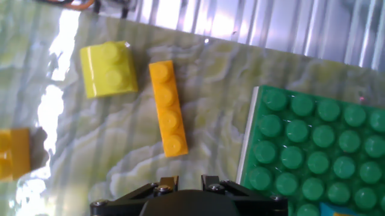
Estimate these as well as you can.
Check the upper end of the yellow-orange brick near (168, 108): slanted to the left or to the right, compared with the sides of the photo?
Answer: Left.
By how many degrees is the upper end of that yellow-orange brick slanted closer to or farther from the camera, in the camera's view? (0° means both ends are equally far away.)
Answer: 0°.
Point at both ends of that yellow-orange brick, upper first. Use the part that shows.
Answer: (160, 61) and (176, 155)
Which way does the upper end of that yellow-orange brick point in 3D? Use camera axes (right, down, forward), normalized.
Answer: [-0.17, -0.99, 0.00]
